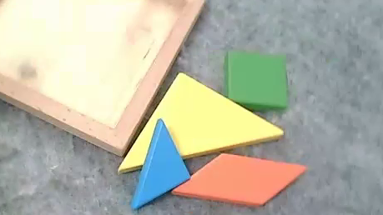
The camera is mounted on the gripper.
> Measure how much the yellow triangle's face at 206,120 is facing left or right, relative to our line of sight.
right by 15°
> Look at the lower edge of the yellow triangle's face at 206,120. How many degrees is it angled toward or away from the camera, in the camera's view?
toward by 28°
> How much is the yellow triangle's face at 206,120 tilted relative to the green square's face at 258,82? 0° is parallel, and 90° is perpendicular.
1°
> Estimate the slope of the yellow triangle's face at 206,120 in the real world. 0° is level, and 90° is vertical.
1°
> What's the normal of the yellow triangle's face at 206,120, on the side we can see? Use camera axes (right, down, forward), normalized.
[0.20, -0.48, -0.85]
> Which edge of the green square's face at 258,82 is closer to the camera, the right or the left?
left
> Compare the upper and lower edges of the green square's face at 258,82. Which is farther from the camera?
upper
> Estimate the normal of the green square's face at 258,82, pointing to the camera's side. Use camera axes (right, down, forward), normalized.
[0.18, -0.48, -0.86]
